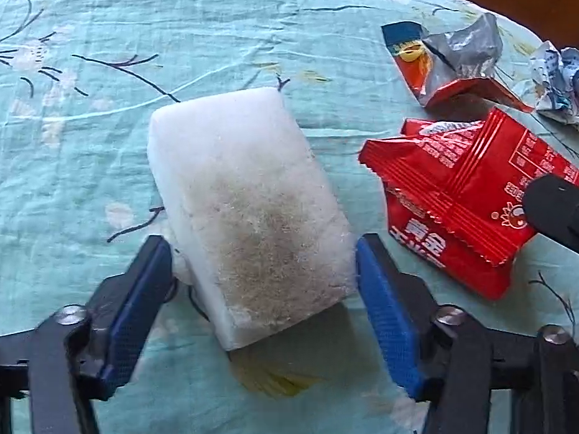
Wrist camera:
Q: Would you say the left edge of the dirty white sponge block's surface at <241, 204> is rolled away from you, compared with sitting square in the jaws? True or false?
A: false
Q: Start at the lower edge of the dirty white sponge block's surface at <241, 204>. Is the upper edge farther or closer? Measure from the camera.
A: farther
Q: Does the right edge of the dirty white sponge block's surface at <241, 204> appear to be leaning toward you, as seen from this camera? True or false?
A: false
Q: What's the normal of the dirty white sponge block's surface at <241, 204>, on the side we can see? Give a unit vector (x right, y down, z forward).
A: x=0.29, y=-0.33, z=-0.90
